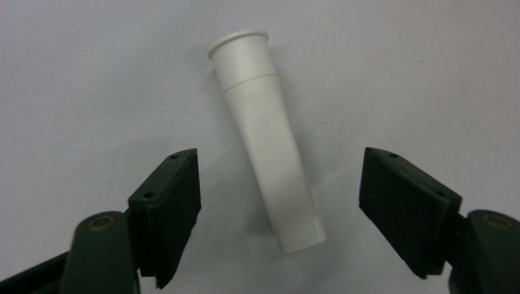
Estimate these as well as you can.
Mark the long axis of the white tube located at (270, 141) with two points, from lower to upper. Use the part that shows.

(305, 248) and (235, 33)

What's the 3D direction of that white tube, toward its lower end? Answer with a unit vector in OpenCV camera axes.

[0.31, 0.95, 0.05]

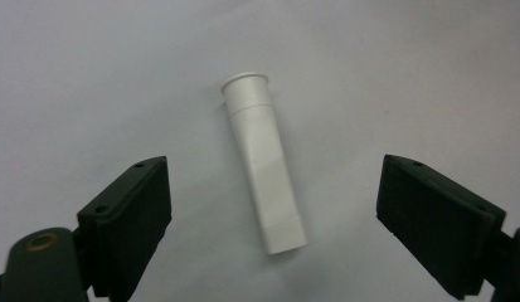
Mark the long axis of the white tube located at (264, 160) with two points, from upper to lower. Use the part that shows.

(241, 73) and (287, 250)

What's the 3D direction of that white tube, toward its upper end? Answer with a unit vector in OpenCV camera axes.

[-0.25, -0.95, 0.18]

